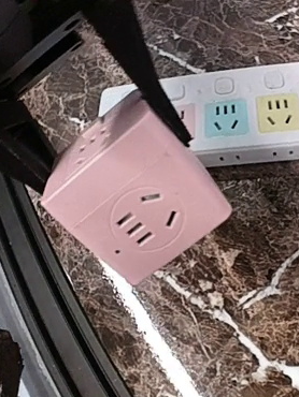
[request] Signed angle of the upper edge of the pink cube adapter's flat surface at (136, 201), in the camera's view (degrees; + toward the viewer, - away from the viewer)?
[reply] 26
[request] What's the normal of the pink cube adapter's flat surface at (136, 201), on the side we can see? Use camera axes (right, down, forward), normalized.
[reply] x=0.12, y=0.42, z=-0.90
